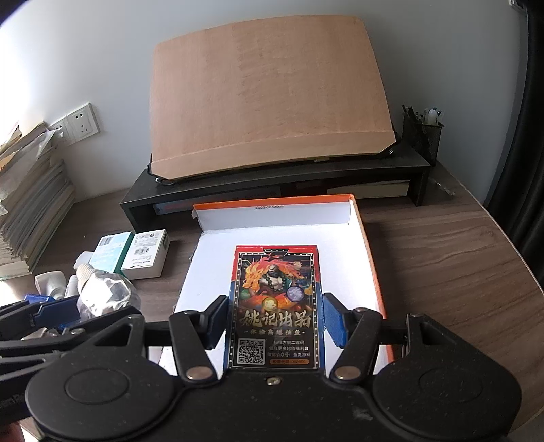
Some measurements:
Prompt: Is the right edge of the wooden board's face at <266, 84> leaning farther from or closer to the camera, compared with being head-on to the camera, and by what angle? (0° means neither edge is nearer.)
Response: 5° closer

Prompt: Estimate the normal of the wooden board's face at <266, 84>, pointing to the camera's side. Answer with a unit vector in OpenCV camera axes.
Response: [-0.05, 0.10, -0.99]

